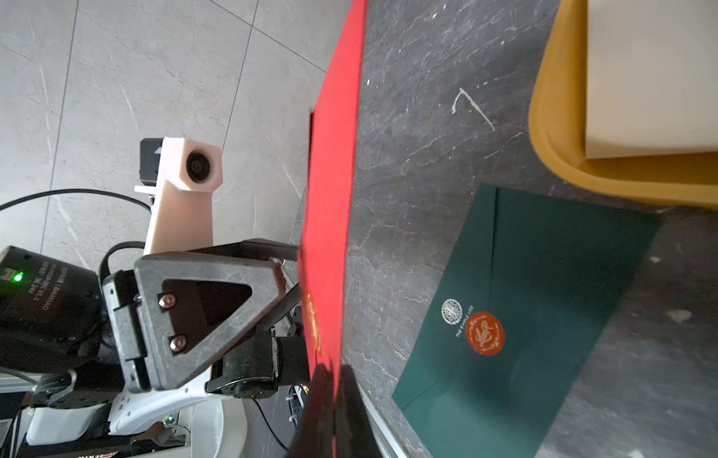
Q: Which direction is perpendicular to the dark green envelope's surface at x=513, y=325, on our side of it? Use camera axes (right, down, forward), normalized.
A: (-0.79, -0.19, -0.59)
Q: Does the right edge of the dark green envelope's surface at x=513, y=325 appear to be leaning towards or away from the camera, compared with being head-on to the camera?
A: Towards
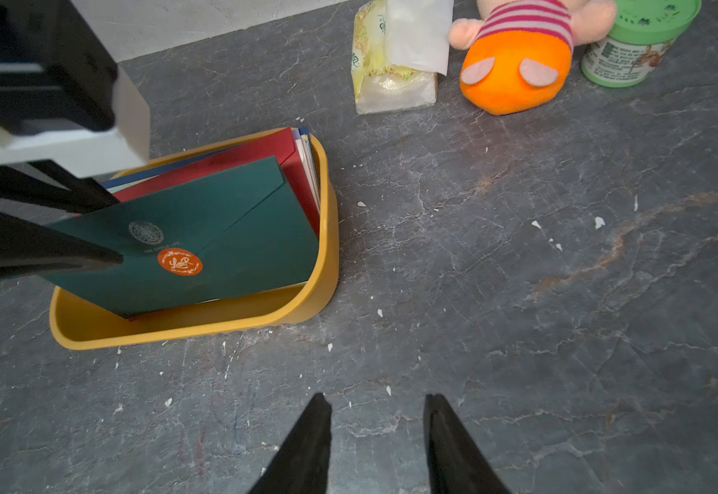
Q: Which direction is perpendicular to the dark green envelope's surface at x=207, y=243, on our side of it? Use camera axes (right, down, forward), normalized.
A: (0.07, 0.70, -0.71)
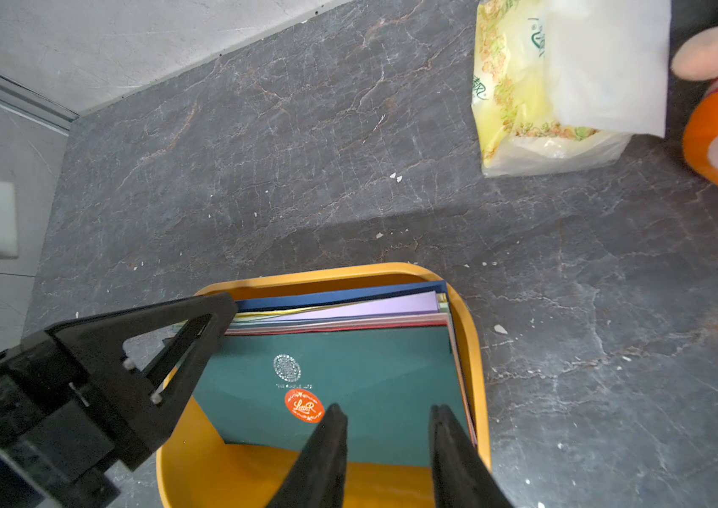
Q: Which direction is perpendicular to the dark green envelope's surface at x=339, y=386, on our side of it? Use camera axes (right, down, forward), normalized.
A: (-0.35, 0.40, -0.85)
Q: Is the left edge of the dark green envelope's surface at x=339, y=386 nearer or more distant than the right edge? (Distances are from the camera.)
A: More distant
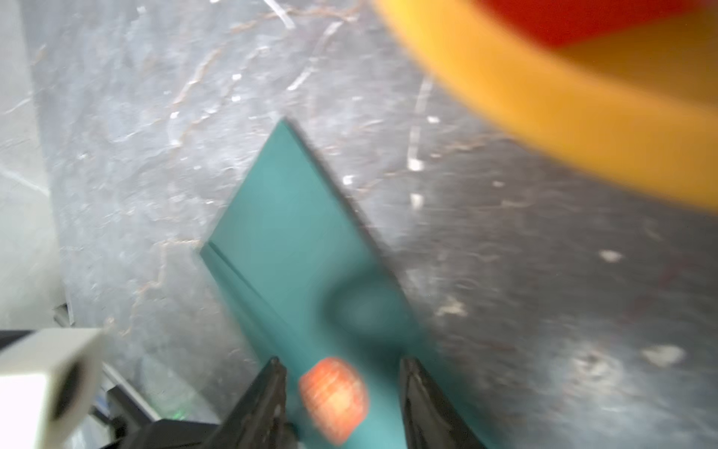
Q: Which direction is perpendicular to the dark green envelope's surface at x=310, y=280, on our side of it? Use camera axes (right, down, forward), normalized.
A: (-0.44, 0.15, -0.88)
